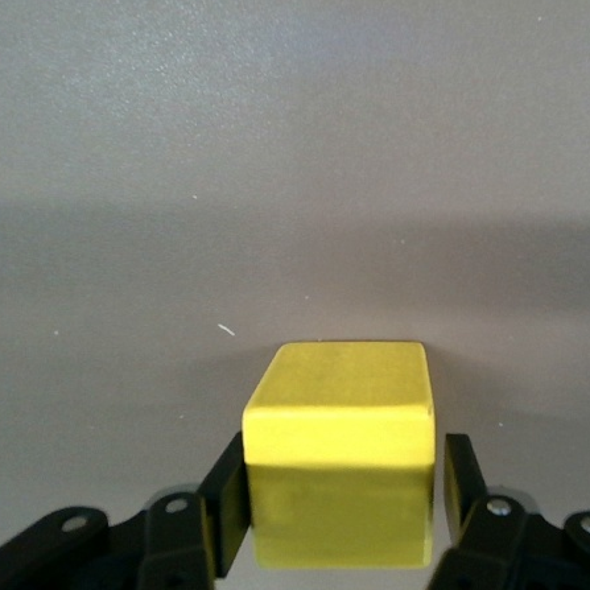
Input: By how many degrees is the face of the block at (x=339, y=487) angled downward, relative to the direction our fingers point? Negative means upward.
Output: 4
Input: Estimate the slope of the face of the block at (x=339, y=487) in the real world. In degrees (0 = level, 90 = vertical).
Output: 4 degrees
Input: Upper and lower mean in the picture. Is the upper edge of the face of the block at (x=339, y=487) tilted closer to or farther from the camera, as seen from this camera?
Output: Closer to the camera
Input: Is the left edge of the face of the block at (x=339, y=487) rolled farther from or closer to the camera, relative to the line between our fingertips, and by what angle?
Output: 1 degree farther from the camera
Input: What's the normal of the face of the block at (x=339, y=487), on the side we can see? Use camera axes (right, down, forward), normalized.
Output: [-0.18, 0.22, -0.96]
